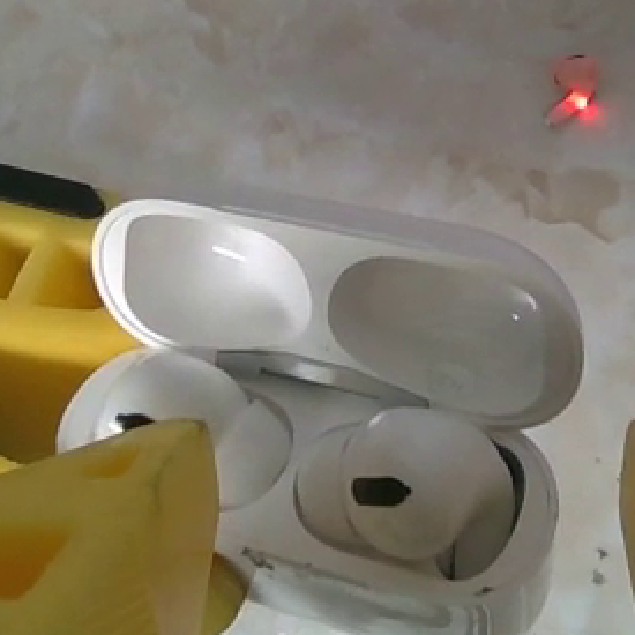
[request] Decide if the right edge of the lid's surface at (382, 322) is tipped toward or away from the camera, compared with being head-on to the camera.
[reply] Toward the camera
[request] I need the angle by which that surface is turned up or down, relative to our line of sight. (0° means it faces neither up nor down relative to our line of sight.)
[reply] Down by 33°
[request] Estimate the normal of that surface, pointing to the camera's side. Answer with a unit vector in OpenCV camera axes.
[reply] (-0.38, 0.51, -0.77)
